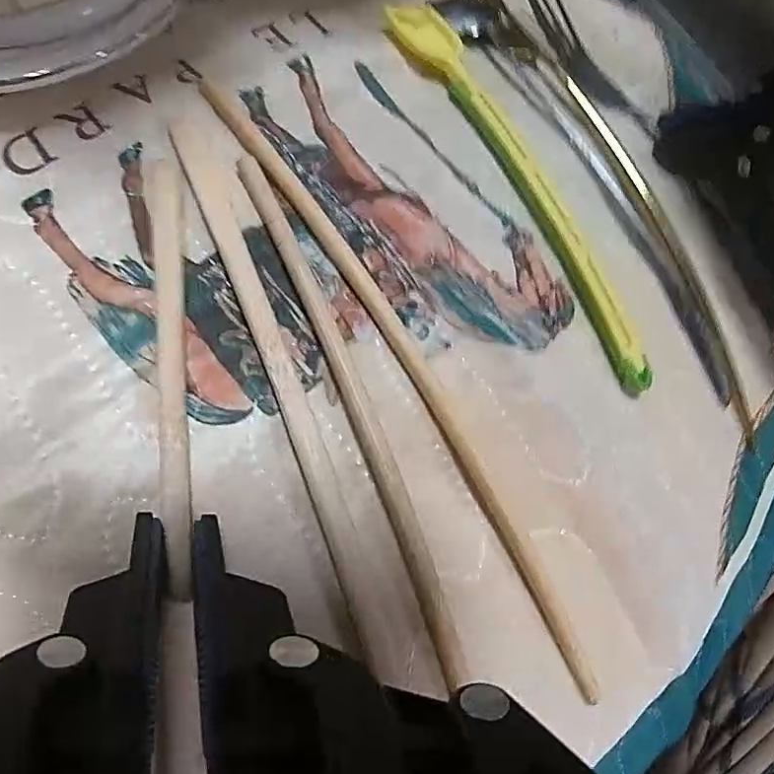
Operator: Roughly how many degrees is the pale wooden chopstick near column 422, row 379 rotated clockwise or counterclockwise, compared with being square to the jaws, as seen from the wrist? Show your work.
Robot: Ends: upper column 204, row 78; lower column 589, row 706
Axis, lower to upper (right, down, forward): (-0.54, -0.84, 0.01)
Fingers: (-0.34, -0.26, 0.90)
Result: 34° counterclockwise
